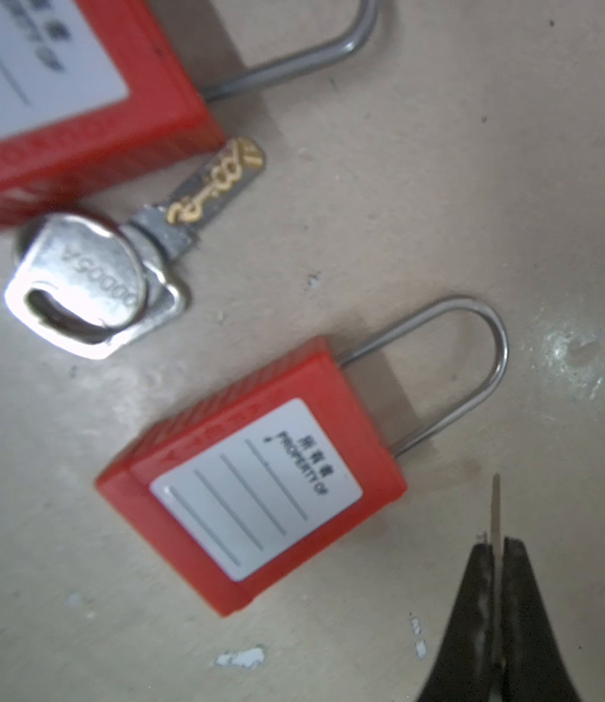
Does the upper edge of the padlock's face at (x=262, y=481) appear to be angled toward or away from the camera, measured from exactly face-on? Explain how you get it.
Normal (right, down, forward): x=-0.02, y=0.21, z=-0.98
Result: Toward the camera.
